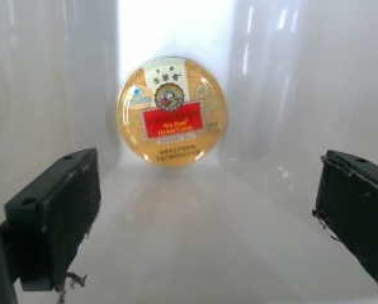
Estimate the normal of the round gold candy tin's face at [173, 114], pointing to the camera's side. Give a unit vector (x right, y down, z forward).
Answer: (0.11, 0.33, -0.94)
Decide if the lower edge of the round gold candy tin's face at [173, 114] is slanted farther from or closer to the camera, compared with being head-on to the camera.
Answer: farther from the camera
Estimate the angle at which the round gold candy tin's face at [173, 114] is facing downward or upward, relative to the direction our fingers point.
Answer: 2° downward
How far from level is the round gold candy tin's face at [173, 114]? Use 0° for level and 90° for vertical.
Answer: 1°
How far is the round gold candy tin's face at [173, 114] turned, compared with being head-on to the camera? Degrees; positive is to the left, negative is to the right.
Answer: -3
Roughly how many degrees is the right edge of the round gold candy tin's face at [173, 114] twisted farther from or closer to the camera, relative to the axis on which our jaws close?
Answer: 4° farther from the camera
